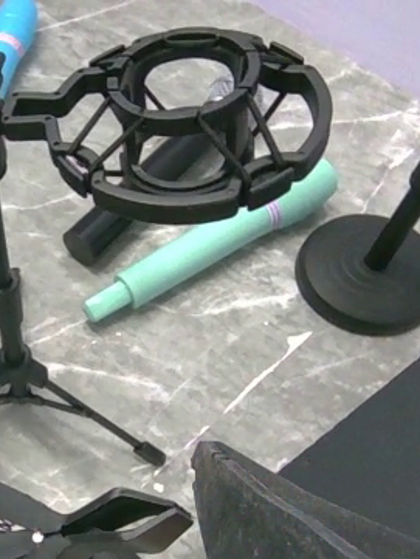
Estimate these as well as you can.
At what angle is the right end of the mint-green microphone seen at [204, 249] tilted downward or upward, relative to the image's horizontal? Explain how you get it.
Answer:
Ends: right [341, 181]; left [83, 310]
Result: 27 degrees upward
